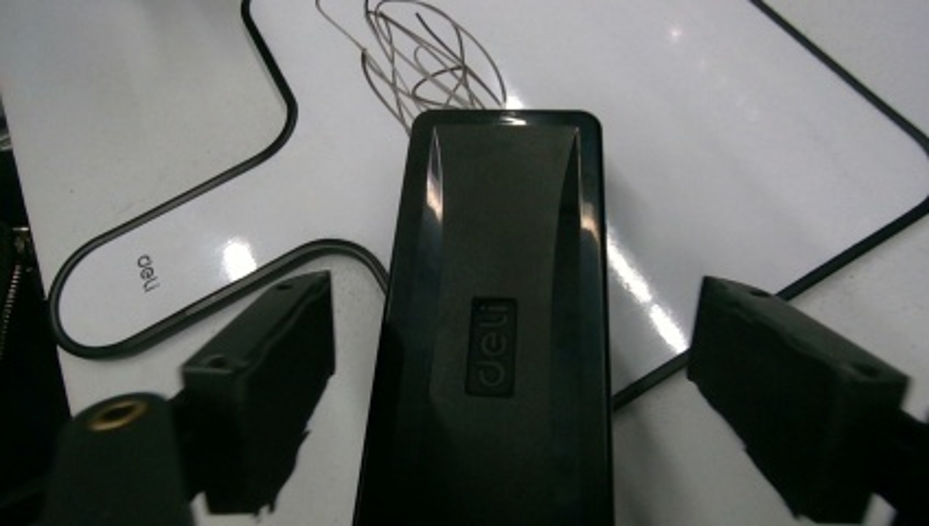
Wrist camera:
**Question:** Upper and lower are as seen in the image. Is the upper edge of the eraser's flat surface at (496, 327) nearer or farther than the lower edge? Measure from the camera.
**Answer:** farther

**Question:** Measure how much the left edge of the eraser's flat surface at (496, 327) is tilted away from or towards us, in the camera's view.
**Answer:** 2 degrees away

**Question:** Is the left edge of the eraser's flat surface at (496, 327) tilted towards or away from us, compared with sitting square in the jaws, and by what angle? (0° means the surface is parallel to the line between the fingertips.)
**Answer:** 6 degrees away

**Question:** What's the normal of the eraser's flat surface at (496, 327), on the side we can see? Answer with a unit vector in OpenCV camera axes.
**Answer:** x=-0.09, y=-0.40, z=-0.91

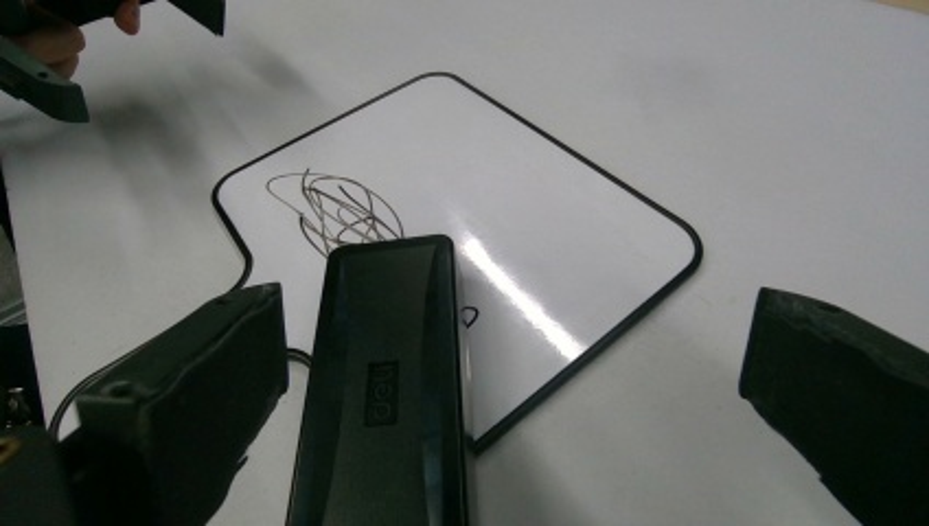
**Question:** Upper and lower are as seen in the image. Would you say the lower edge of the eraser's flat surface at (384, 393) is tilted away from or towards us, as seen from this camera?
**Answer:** towards

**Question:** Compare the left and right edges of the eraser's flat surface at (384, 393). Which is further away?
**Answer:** left

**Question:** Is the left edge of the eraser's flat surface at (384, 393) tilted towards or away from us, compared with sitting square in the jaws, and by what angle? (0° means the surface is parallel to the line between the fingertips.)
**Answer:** 8 degrees away

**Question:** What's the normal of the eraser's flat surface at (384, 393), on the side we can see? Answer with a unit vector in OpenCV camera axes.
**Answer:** x=-0.12, y=-0.61, z=-0.78

